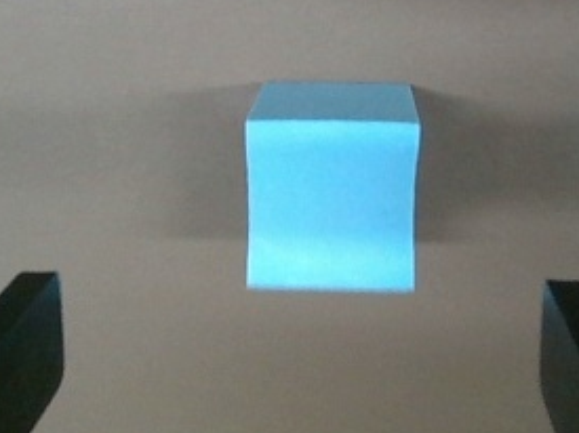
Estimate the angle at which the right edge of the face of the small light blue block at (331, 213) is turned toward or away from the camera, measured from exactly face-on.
2° toward
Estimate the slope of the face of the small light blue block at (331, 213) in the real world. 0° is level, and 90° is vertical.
1°
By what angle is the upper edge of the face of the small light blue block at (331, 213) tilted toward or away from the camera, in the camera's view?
21° toward
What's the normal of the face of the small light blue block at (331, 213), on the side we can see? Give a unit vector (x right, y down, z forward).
(-0.08, 0.35, -0.93)
